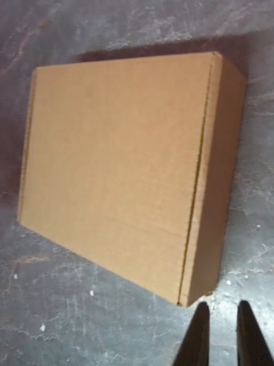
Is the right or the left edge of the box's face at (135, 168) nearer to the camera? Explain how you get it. Normal (right, down, forward): [-0.72, -0.02, -0.70]
Result: the right edge
